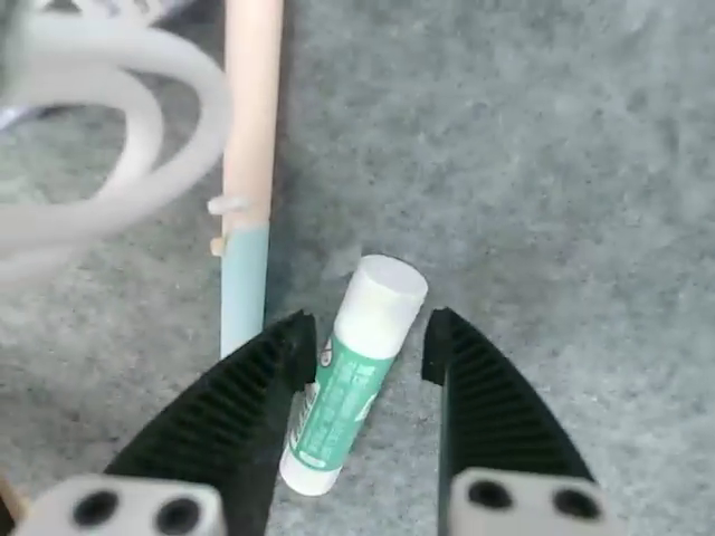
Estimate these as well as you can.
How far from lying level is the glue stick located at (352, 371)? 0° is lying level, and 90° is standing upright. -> 2 deg
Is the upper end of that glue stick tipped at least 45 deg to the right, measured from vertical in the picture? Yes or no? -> No
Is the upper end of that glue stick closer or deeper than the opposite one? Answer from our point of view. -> Closer
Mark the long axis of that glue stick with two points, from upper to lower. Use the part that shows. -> (400, 260) and (299, 493)
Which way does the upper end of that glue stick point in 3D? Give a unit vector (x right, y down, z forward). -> (0.34, -0.85, -0.41)
